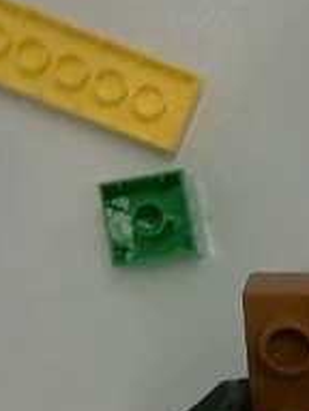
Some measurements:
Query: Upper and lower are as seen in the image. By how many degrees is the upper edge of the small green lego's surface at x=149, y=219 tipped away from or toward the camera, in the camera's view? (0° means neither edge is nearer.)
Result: 3 degrees toward
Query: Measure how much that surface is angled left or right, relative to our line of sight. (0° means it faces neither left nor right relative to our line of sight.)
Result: 10 degrees left
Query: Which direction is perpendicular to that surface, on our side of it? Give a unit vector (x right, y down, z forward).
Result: [-0.17, 0.03, -0.98]
